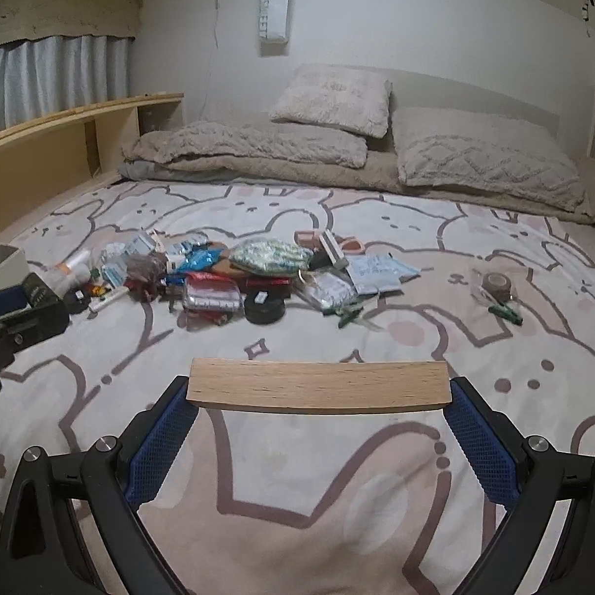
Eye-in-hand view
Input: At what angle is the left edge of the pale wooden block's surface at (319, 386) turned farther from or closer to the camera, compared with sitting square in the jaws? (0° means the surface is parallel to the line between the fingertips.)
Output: Closer to the camera by 3 degrees
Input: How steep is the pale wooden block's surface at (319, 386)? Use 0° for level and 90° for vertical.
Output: 23 degrees
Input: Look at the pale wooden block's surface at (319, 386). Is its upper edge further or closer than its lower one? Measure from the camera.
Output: Further
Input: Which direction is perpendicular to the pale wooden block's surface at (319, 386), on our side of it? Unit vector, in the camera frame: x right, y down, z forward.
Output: x=-0.01, y=-0.53, z=-0.85
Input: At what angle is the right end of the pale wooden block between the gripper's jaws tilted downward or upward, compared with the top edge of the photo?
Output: Downward by 1 degree
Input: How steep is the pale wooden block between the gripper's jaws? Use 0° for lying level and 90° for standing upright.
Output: 2 degrees
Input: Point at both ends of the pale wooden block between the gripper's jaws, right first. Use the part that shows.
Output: (451, 386) and (187, 380)
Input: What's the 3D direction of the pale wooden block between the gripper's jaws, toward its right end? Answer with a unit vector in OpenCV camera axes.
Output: x=1.00, y=0.04, z=-0.04
